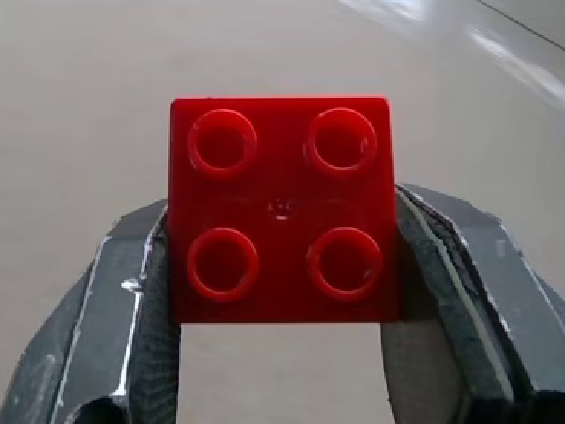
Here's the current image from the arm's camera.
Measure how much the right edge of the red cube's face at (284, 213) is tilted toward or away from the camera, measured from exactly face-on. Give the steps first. Normal (right, down, forward): x=0.05, y=-0.01, z=-1.00
Result: 3 degrees away from the camera
